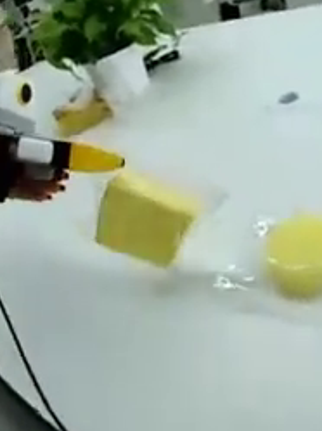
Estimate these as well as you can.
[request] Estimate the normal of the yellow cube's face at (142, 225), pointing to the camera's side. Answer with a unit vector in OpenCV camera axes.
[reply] x=-0.11, y=0.45, z=-0.89
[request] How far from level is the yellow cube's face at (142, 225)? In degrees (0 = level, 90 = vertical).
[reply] 75 deg
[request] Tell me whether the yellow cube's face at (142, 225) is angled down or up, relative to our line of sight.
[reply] down
